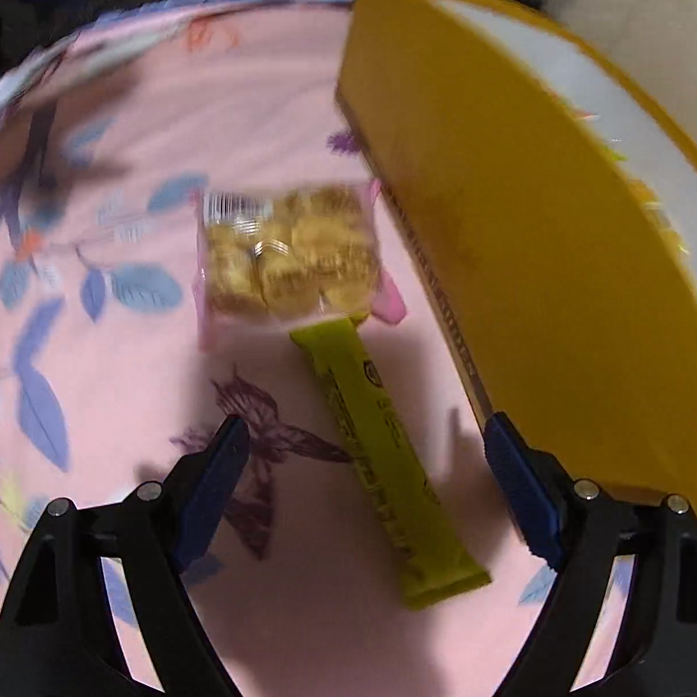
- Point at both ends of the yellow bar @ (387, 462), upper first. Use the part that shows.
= (323, 319) and (455, 600)
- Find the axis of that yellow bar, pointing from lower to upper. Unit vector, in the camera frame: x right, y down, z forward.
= x=-0.39, y=-0.89, z=0.21
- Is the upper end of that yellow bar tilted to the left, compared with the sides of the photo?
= Yes.
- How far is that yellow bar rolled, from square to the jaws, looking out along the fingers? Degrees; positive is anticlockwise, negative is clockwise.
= 28
